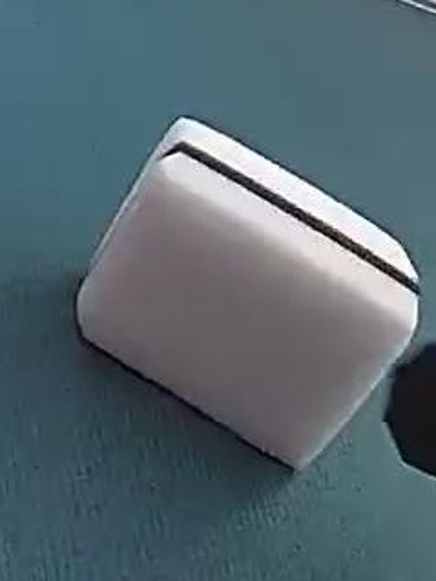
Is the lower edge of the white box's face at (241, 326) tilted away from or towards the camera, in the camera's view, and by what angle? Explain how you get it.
Normal (right, down, forward): (-0.14, 0.54, -0.83)
Result: Away by 35 degrees.
